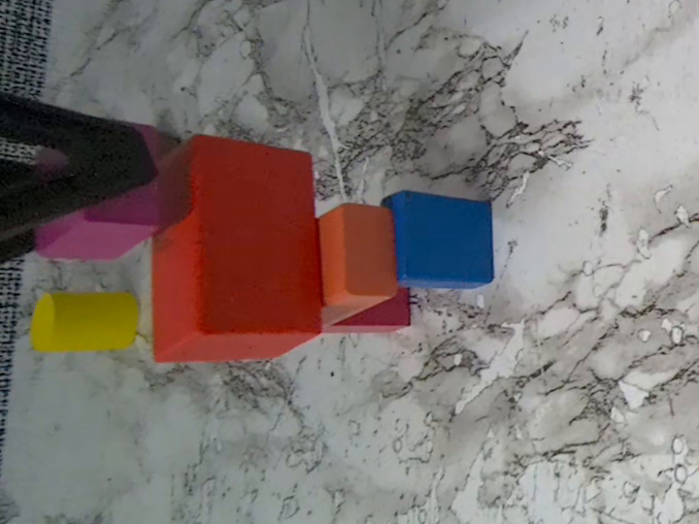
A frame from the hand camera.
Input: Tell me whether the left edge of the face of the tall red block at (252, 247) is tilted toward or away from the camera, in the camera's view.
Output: toward
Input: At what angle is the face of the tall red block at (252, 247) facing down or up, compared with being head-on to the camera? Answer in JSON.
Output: {"direction": "up", "degrees": 19}
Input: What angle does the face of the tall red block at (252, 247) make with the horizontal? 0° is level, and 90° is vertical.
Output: 90°
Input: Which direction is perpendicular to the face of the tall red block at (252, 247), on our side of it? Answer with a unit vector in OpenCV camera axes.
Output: [0.42, -0.30, -0.86]
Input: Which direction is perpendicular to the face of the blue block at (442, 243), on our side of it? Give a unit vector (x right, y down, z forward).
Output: [0.37, -0.18, -0.91]
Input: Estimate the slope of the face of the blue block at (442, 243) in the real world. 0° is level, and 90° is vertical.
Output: 87°
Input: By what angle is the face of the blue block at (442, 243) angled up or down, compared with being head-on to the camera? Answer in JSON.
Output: {"direction": "up", "degrees": 12}
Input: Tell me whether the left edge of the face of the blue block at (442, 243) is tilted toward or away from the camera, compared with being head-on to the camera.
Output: toward
